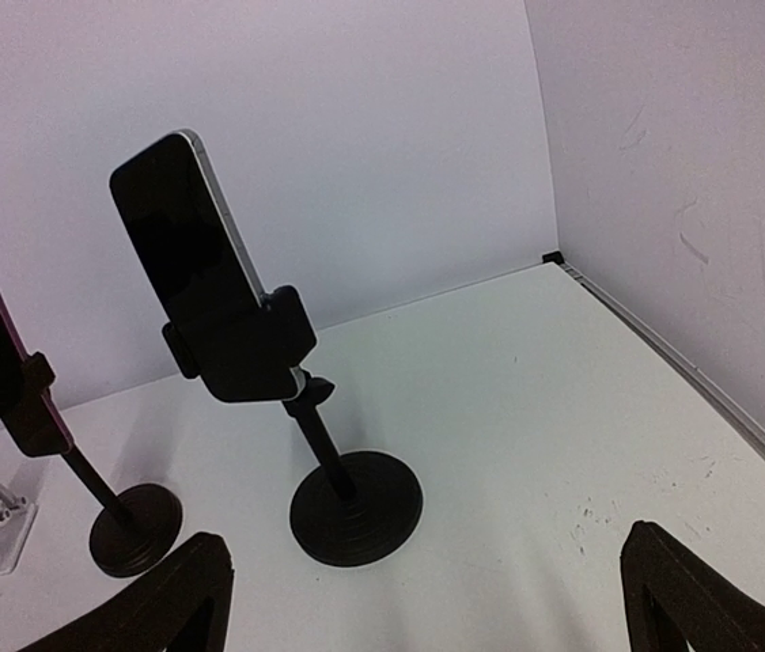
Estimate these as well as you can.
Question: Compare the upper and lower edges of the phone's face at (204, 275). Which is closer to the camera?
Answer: upper

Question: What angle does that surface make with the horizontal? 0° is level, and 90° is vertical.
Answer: 88 degrees

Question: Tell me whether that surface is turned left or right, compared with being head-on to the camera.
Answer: left

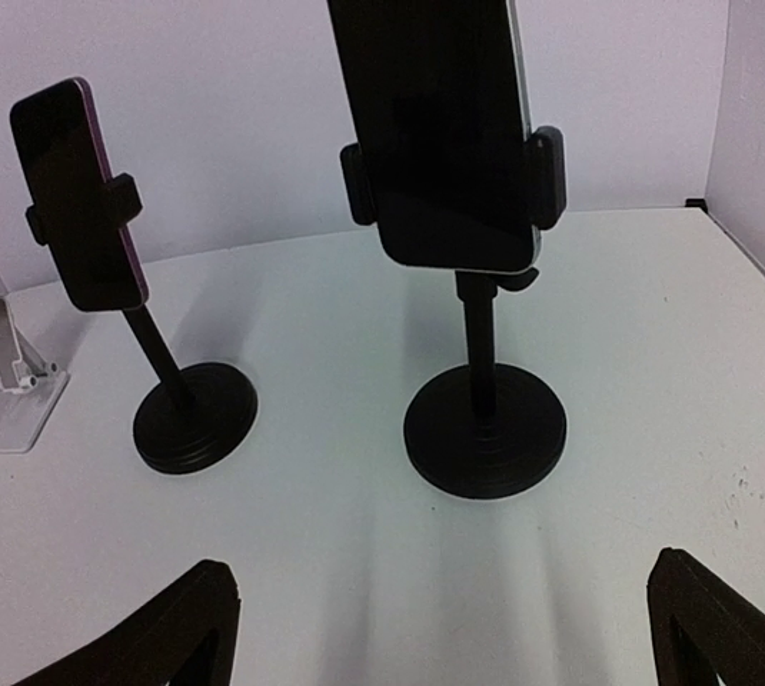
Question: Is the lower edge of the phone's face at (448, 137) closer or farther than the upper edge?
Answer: farther

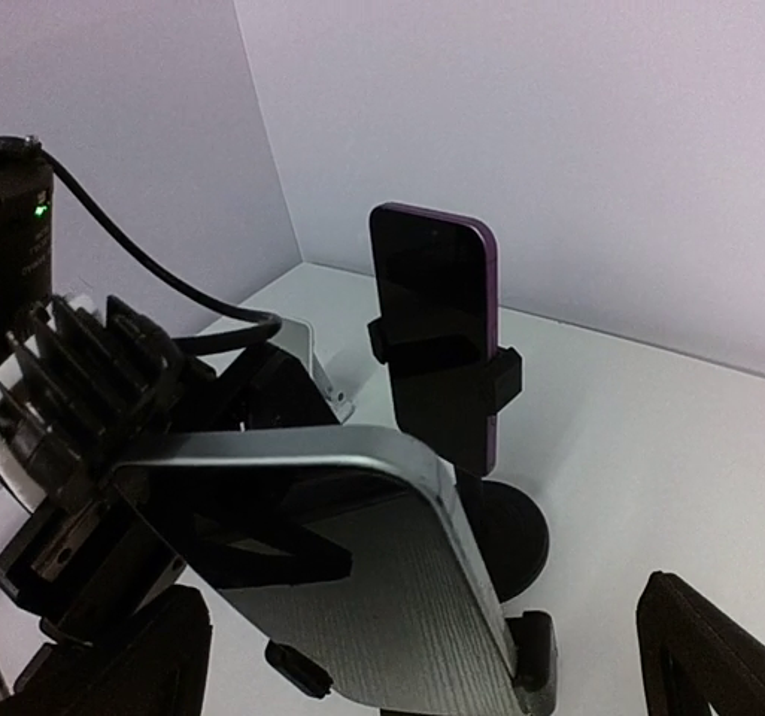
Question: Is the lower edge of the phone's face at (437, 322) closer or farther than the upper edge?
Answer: farther

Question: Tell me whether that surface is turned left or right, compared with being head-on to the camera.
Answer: left

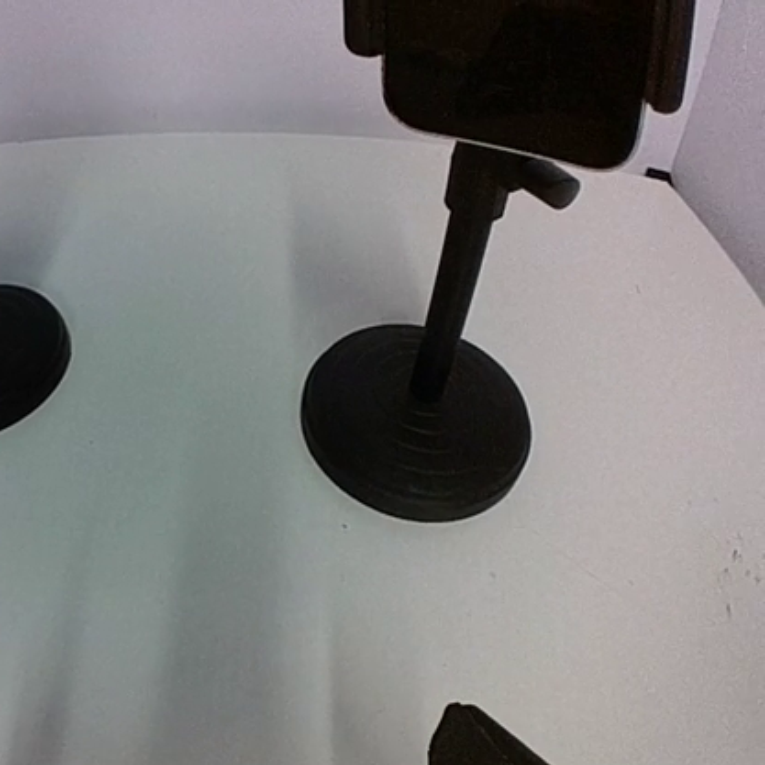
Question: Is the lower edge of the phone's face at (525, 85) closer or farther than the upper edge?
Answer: farther

